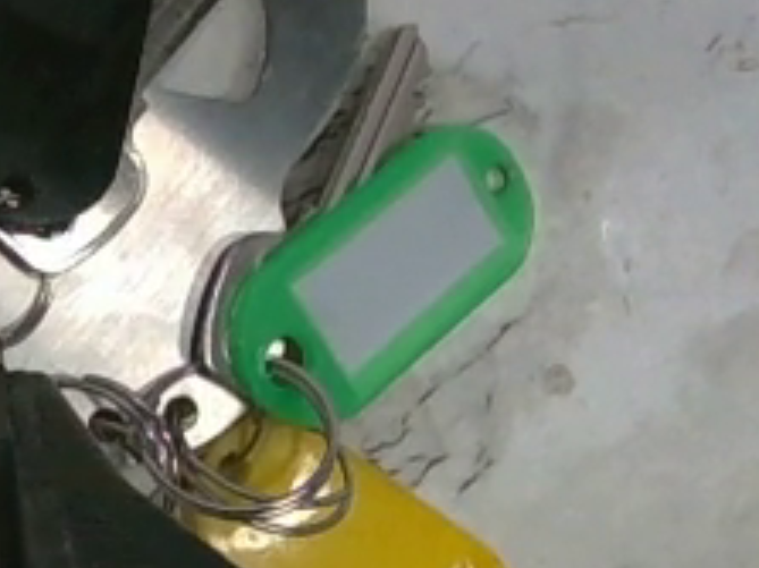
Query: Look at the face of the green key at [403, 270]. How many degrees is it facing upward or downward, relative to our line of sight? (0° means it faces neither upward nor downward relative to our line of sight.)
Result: 4 deg upward
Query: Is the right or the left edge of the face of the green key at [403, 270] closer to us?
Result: the left edge
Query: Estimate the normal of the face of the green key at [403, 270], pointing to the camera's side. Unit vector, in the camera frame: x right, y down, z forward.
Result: (0.58, -0.05, -0.81)
